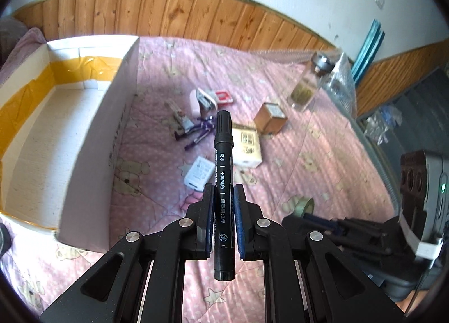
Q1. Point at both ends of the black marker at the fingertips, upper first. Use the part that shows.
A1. (224, 110) and (224, 281)

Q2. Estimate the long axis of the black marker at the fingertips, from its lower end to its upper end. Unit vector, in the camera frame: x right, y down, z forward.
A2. (0.00, -0.91, 0.41)

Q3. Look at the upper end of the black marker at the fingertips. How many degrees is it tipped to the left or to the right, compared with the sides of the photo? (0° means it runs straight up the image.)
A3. 0°

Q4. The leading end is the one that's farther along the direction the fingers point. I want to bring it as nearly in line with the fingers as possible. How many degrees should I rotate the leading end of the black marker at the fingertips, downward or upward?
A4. turn it 45° down

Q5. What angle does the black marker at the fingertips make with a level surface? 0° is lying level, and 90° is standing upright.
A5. 9°

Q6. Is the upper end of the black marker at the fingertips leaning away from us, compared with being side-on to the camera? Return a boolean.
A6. true

